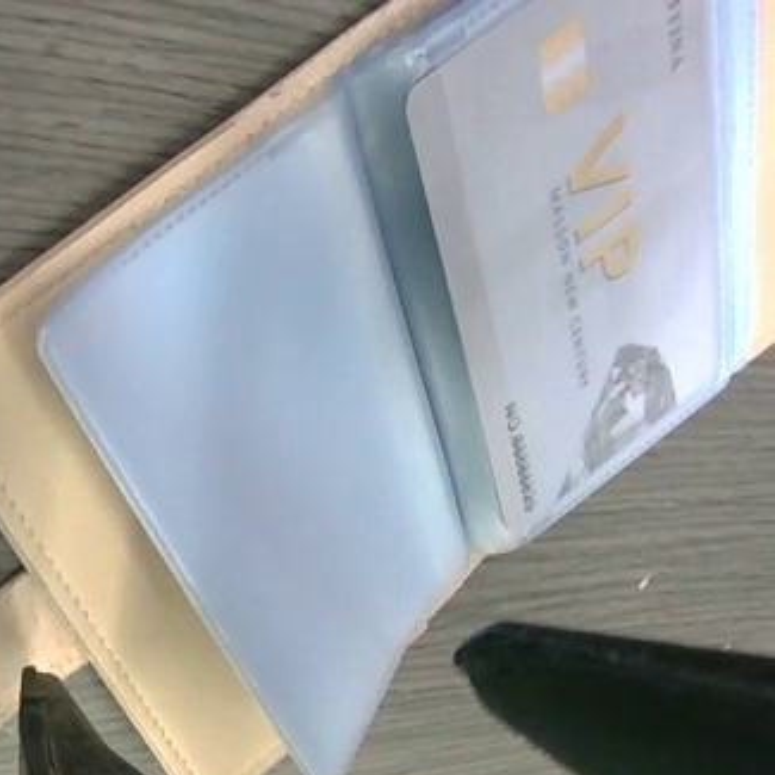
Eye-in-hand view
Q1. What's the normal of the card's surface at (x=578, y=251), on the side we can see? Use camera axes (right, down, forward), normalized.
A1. x=0.67, y=0.24, z=-0.70

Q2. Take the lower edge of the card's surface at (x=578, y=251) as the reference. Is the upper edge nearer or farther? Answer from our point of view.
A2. Nearer.

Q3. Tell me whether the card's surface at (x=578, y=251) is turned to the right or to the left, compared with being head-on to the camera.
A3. Right.

